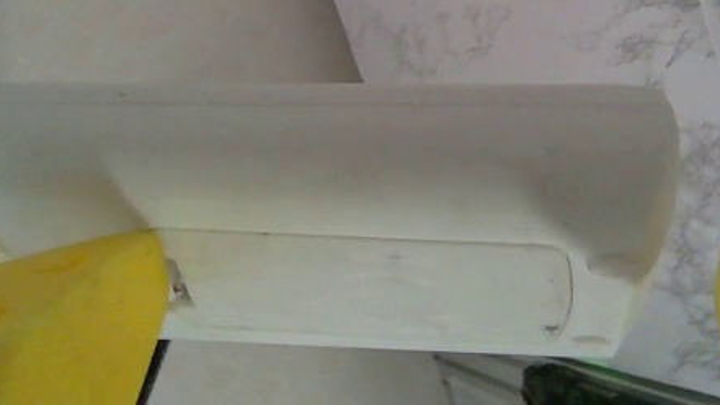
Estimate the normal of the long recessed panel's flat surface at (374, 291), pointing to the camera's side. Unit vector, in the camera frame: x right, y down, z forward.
(-0.17, 0.73, -0.66)

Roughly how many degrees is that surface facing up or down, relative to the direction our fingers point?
7 degrees down

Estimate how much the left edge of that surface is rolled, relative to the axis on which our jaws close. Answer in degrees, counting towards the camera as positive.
-4

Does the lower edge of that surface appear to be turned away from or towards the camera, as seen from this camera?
away from the camera

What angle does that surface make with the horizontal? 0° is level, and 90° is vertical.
52 degrees

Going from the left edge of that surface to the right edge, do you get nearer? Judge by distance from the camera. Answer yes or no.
yes

